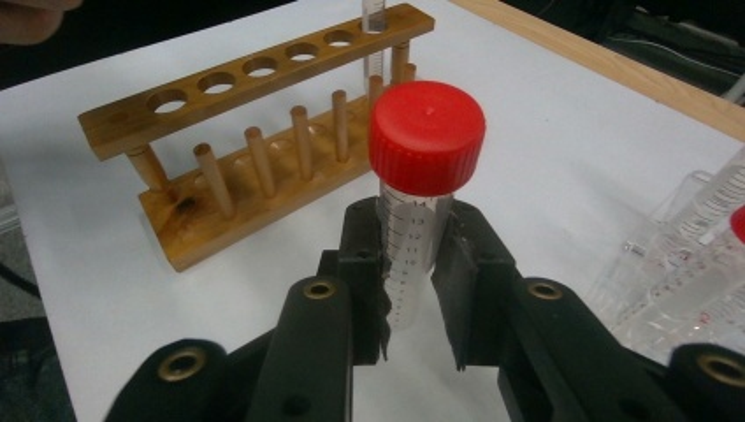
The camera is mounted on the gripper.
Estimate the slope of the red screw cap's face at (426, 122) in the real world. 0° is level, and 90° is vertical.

5°

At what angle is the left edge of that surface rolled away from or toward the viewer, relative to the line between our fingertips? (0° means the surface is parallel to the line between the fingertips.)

away by 1°

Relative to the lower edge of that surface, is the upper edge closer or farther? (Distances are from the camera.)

farther

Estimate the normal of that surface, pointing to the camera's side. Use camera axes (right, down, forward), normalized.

[-0.01, -0.56, -0.83]

